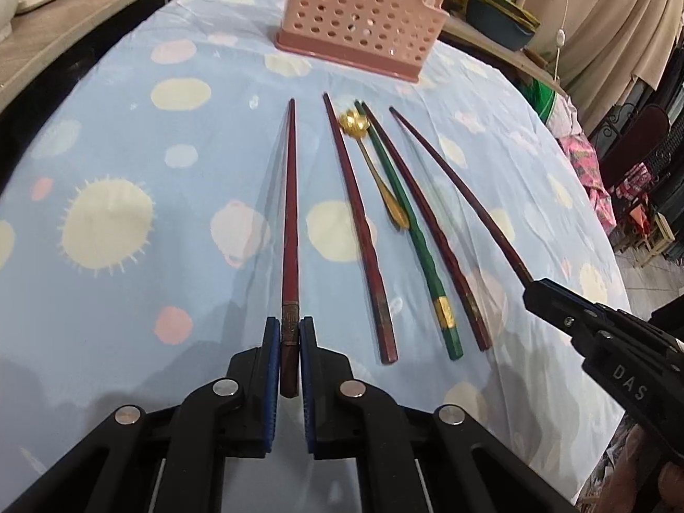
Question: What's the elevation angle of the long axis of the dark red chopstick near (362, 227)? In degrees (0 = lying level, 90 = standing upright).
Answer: 1°.

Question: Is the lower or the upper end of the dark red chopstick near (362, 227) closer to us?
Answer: The lower end.

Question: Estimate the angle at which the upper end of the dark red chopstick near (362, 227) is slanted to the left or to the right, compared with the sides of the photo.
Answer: 14° to the left.

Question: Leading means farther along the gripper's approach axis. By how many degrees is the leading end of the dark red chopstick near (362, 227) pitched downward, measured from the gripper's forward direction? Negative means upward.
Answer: -43

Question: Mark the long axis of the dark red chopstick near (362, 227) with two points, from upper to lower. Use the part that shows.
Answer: (324, 93) and (390, 363)

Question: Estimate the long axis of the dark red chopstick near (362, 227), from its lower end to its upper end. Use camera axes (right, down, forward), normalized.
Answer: (-0.16, -0.87, 0.46)

